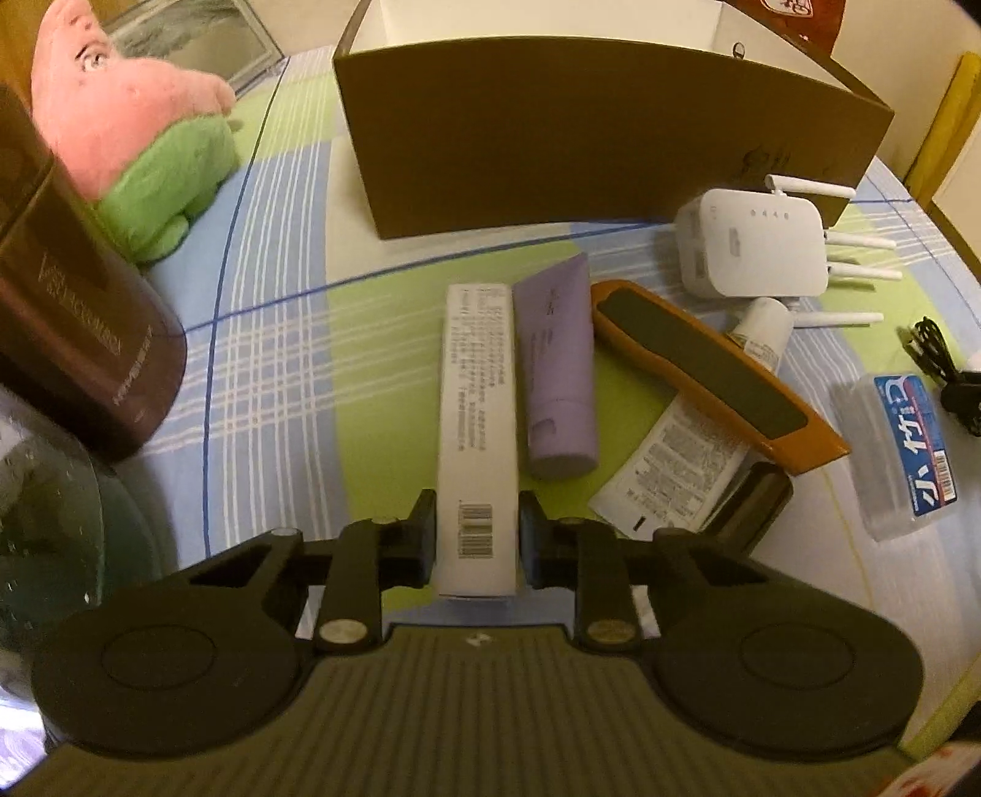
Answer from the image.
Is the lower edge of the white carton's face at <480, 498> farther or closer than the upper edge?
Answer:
closer
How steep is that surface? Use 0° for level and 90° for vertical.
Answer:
2 deg
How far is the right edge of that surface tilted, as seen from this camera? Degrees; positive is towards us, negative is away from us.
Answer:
1
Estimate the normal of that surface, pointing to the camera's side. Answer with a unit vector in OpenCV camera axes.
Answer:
(0.00, -0.47, -0.88)
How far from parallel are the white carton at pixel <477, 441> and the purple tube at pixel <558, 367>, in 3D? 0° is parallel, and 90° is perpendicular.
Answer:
5 deg
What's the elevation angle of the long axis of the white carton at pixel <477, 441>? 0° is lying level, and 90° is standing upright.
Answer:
4 deg
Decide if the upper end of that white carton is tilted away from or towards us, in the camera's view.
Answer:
away from us
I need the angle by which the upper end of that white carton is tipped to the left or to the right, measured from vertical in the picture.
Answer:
0 deg
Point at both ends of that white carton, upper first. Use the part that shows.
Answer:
<476, 284> and <478, 597>
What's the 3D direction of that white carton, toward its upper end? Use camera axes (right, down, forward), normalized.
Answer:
(-0.02, -0.86, 0.51)
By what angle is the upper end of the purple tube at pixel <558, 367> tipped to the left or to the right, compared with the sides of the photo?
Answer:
to the left by 4 deg
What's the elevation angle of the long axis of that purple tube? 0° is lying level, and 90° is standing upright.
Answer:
8 deg
